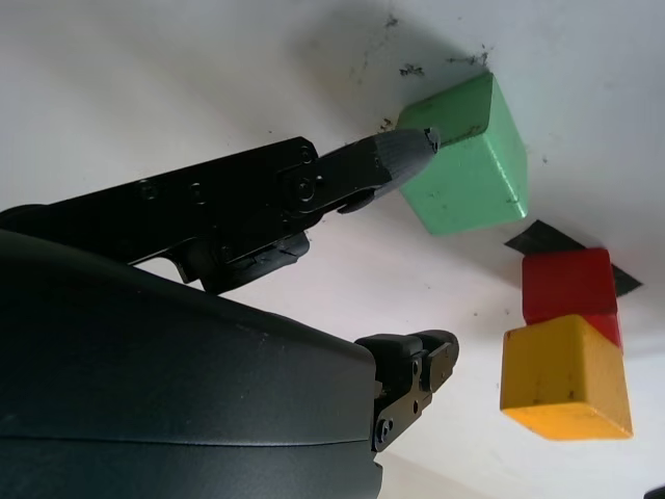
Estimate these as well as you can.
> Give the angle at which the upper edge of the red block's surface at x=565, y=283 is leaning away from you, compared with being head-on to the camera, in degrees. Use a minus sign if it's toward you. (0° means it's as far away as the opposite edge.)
37
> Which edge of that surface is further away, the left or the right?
Left
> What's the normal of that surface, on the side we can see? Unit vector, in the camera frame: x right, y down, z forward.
(-0.50, -0.65, -0.56)
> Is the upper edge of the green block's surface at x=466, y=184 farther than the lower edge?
No
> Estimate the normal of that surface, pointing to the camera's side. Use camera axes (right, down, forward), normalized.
(-0.32, 0.73, -0.61)
